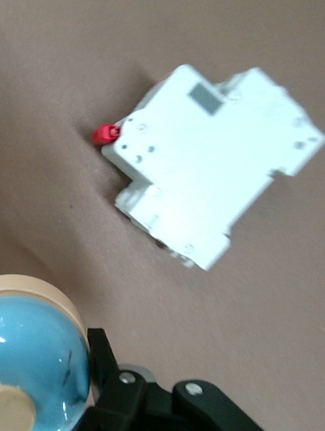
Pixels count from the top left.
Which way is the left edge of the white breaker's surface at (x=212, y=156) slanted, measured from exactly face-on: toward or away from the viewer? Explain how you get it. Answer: Normal (right, down, forward): [0.32, 0.14, -0.94]
Result: toward
